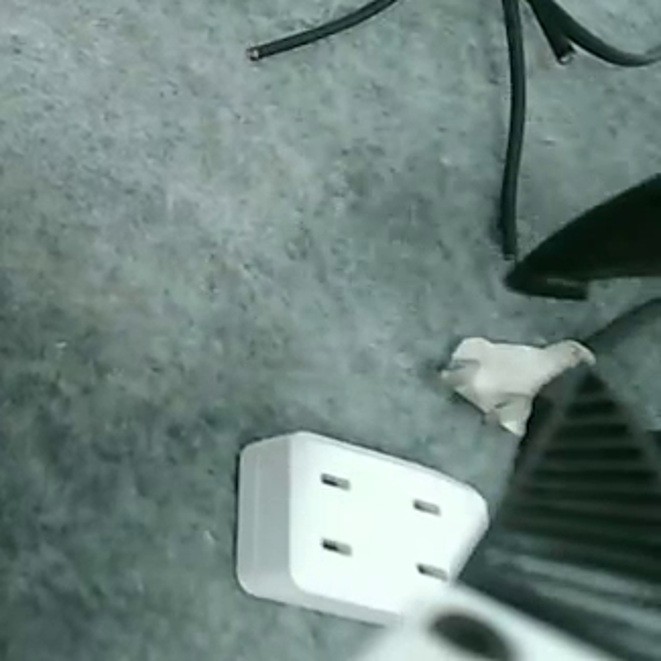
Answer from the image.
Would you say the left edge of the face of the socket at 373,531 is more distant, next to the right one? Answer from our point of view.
no

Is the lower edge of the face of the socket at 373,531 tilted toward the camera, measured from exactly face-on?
yes

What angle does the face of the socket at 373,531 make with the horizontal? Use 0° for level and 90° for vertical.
1°

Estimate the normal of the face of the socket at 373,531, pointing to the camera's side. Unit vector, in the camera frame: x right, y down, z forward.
x=0.62, y=-0.29, z=-0.73

